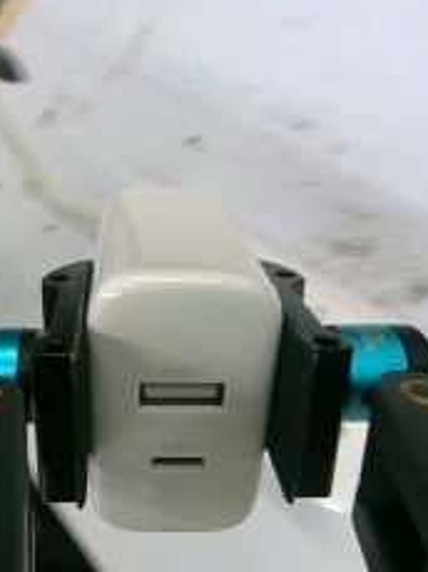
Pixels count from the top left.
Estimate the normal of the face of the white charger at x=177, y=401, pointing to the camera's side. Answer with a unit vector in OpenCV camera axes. x=0.18, y=0.37, z=-0.91
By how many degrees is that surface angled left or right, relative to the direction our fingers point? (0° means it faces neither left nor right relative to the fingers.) 0 deg
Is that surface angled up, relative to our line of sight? no
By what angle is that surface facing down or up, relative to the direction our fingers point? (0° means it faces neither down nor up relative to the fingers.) down by 2 deg
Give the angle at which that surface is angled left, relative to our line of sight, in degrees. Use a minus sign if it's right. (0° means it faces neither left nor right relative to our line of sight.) -8
